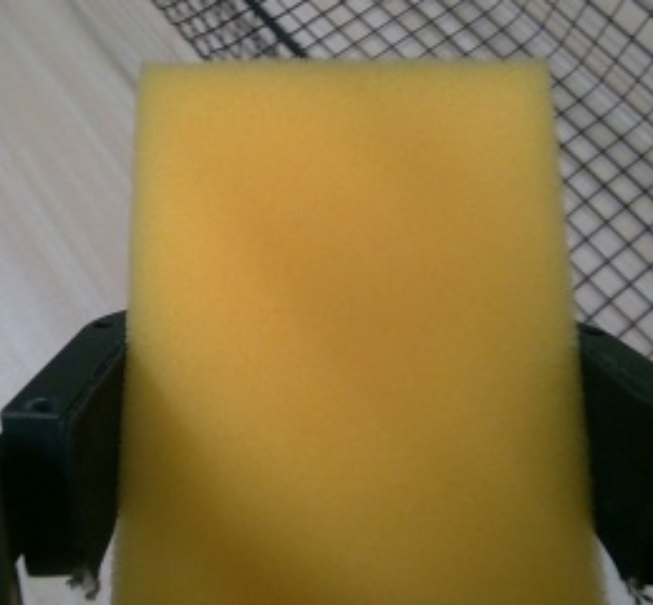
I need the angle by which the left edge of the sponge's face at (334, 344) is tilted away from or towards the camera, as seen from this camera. 5° towards
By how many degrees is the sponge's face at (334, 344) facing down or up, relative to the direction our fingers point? 28° up
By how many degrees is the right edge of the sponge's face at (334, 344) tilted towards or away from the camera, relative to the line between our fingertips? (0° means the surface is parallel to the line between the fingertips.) 1° towards
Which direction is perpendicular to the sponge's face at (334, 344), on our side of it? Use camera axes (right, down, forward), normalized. x=0.07, y=-0.18, z=-0.98
